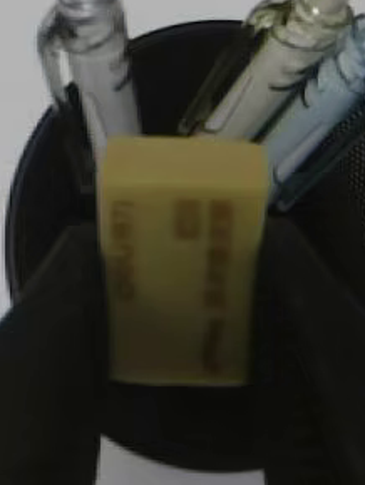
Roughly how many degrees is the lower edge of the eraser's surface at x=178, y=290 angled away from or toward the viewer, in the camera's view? Away from the viewer by 36 deg
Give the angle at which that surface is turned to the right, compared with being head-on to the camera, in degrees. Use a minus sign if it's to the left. -5
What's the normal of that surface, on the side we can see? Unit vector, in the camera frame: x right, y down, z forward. (-0.07, 0.54, -0.84)
